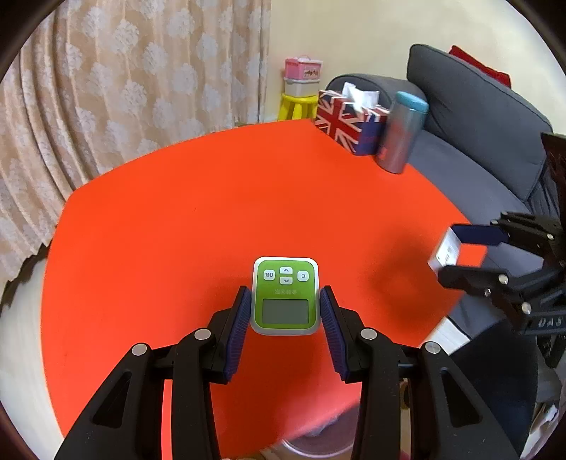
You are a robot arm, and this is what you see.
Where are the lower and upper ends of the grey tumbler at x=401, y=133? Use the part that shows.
x=387, y=170 and x=413, y=95
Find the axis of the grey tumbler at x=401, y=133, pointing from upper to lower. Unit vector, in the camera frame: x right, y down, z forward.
[-0.06, 0.65, 0.76]
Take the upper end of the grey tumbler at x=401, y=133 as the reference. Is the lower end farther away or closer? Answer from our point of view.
Farther away
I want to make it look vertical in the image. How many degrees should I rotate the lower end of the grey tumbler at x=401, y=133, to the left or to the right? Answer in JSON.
{"turn": "right", "degrees": 20}
